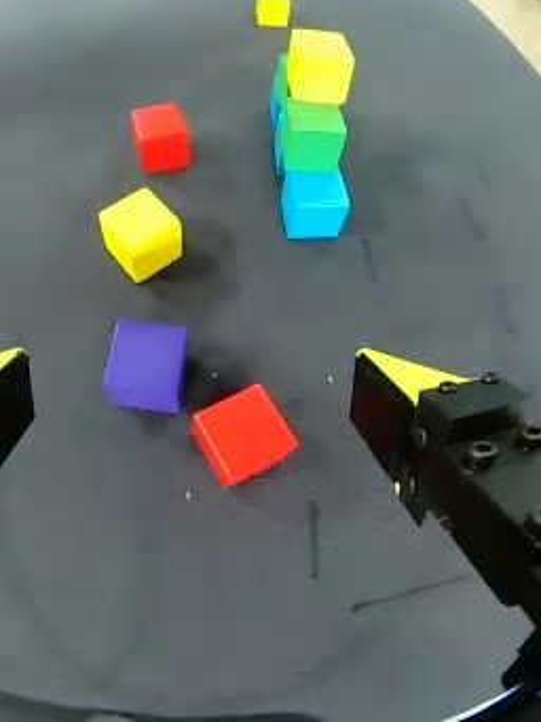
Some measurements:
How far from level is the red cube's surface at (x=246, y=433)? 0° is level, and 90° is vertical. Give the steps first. Normal (right, down, forward): [0.15, -0.36, -0.92]
Up: [0.14, -0.36, -0.92]
Result: 1 deg
